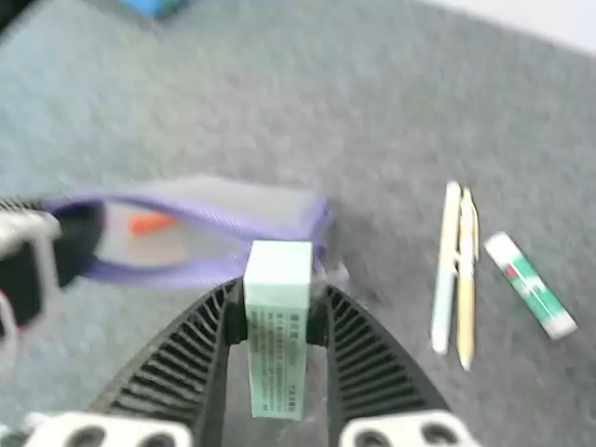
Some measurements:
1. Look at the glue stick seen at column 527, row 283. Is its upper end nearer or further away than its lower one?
further away
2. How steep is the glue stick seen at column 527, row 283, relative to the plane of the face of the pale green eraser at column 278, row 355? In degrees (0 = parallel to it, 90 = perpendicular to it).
55°
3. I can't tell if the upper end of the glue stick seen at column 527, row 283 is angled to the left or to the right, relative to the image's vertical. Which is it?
left
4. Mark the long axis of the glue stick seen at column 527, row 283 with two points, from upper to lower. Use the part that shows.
column 491, row 236 and column 567, row 334
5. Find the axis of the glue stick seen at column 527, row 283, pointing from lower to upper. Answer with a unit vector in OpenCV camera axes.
(-0.38, -0.77, 0.51)
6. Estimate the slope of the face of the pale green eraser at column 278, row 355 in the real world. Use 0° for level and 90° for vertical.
58°
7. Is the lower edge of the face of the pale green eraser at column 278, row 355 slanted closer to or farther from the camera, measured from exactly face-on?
farther
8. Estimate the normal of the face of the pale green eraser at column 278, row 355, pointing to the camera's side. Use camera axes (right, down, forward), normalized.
(-0.05, 0.54, -0.84)
